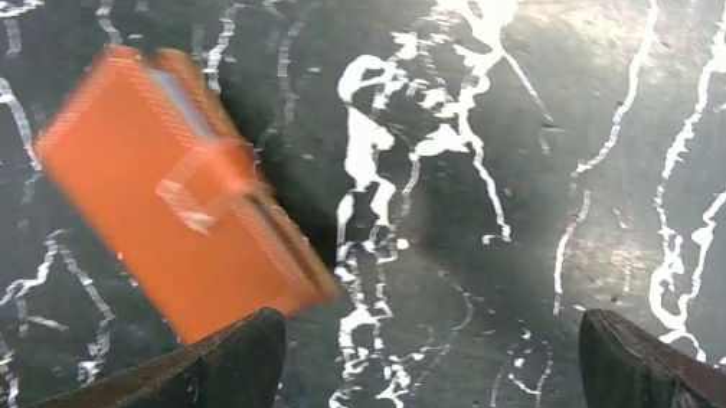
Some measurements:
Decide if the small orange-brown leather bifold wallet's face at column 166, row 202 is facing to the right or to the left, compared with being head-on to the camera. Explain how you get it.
Normal (right, down, forward): x=-0.41, y=0.29, z=-0.86
Result: to the left
